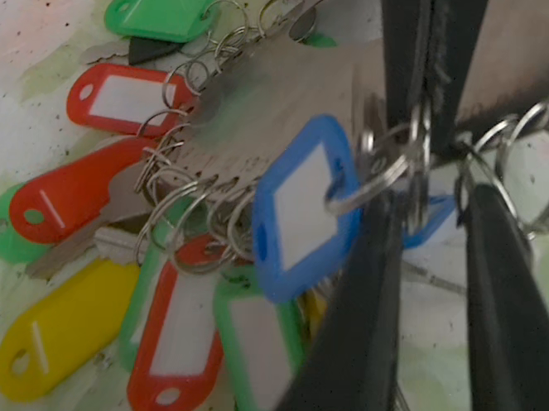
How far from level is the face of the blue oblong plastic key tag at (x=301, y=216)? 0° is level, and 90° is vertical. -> 35 degrees
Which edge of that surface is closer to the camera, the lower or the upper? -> The lower edge
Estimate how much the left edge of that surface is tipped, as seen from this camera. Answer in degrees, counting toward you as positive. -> -50
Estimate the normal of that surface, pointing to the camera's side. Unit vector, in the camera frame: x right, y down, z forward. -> [-0.78, -0.16, -0.60]
